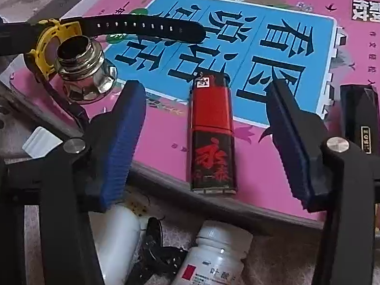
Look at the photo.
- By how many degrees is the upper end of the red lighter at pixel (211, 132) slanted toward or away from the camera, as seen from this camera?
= 32 degrees away from the camera
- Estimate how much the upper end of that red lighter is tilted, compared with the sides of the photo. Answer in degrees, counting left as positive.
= 0
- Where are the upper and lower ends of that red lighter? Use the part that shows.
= (211, 70) and (211, 194)
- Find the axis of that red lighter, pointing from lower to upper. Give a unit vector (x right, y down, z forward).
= (0.04, -0.87, 0.49)
